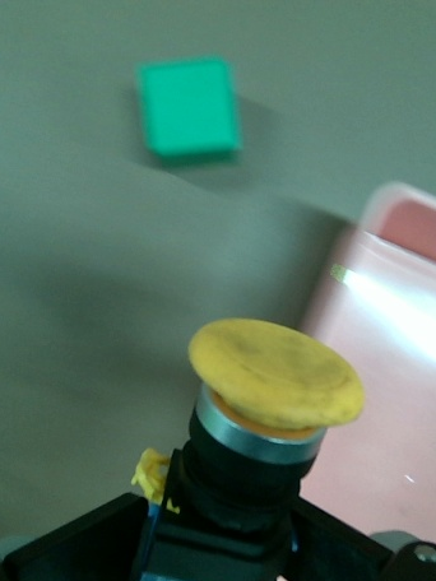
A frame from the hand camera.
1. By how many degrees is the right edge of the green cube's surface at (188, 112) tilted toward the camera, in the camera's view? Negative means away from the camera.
6
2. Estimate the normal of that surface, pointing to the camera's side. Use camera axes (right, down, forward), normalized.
x=-0.05, y=0.04, z=-1.00
